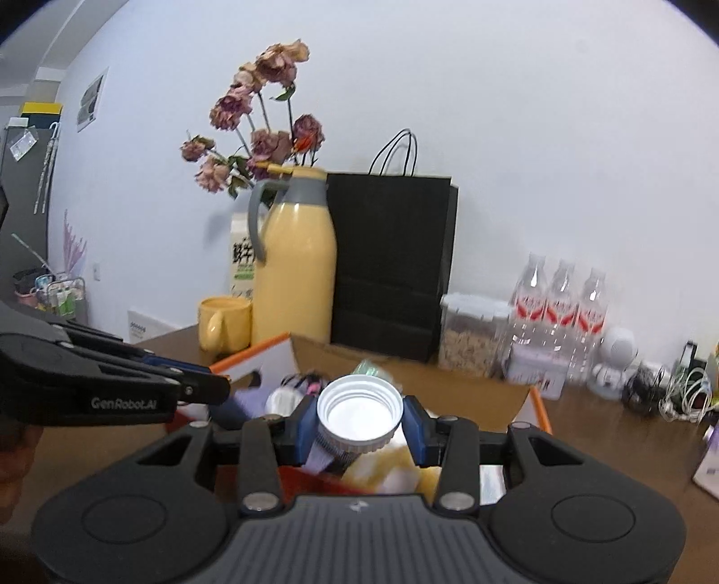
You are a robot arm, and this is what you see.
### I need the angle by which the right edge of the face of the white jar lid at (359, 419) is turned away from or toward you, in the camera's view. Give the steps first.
Normal (right, down, forward): x=-0.01, y=-0.79, z=-0.61
Result: 1 deg toward

